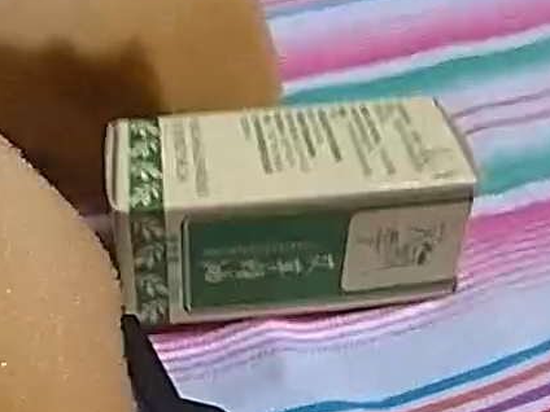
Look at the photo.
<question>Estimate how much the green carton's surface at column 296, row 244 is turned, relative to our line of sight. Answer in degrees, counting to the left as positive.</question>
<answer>-11</answer>
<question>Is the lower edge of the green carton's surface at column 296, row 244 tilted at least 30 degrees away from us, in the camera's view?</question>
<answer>yep</answer>
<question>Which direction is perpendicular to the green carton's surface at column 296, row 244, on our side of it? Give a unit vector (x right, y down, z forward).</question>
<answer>(0.14, 0.61, -0.78)</answer>
